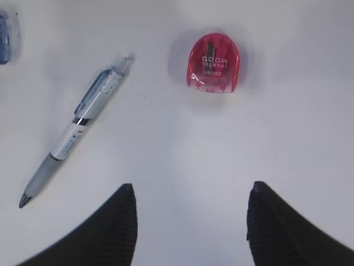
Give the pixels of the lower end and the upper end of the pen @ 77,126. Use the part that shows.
21,208 and 127,54

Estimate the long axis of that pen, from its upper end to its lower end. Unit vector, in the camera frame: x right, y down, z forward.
[-0.59, 0.79, 0.18]

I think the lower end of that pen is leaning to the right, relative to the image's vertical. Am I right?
No

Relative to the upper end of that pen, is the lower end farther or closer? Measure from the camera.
Farther

